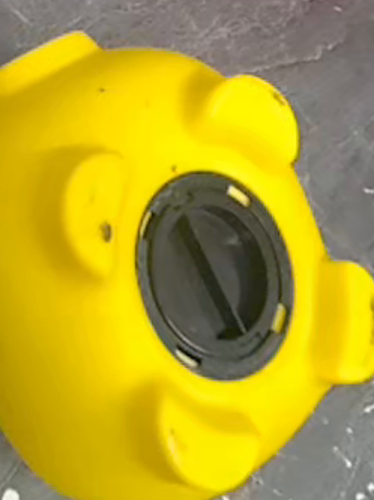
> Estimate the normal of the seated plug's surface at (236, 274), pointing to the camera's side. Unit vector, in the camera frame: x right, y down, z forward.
x=0.52, y=-0.16, z=-0.84
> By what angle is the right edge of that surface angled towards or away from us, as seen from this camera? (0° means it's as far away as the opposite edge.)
35 deg away
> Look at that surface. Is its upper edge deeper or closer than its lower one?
deeper
